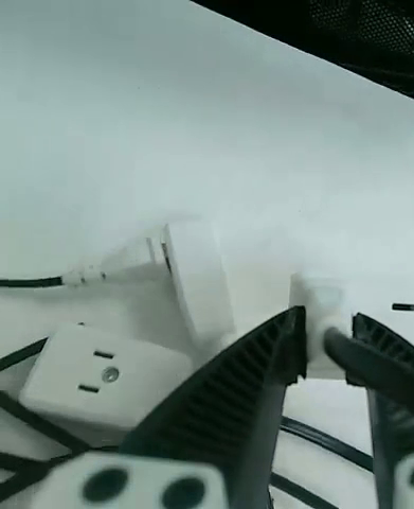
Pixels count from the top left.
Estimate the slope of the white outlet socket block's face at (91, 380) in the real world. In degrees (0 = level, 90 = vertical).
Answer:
2°
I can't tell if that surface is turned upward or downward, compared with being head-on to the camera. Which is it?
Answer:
upward
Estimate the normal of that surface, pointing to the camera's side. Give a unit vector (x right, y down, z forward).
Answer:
x=0.01, y=-0.47, z=-0.88
